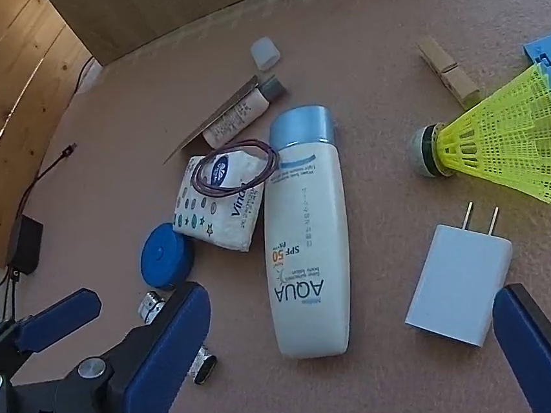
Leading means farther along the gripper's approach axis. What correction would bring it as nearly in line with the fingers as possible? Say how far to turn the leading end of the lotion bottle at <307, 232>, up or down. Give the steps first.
Ends: upper <305, 105>; lower <312, 358>
Axis, lower to upper (right, down, forward): [0.01, -0.91, 0.42]
Fingers: [0.17, -0.33, 0.93]
Result: Turn it down by 47 degrees.

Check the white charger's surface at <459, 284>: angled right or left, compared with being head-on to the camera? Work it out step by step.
Normal (right, down, forward): [-0.57, -0.37, -0.73]
Result: Left.

